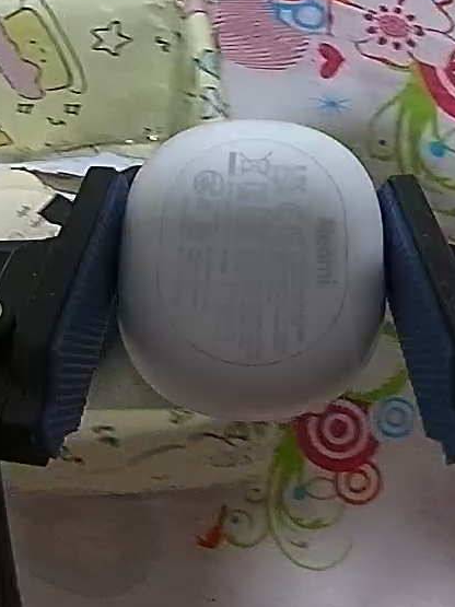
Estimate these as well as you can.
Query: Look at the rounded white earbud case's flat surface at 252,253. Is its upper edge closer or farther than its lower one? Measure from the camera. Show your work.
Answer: Normal (right, down, forward): x=-0.05, y=-0.18, z=-0.98
Result: farther
